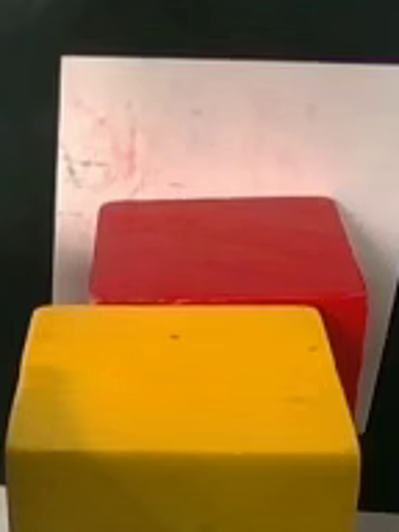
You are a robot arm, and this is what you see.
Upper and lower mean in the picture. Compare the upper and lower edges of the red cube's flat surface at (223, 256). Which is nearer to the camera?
The lower edge
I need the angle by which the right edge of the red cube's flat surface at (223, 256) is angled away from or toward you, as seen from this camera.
Away from me by 4 degrees
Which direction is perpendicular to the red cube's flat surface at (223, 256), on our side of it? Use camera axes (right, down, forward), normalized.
(0.02, -0.90, -0.44)
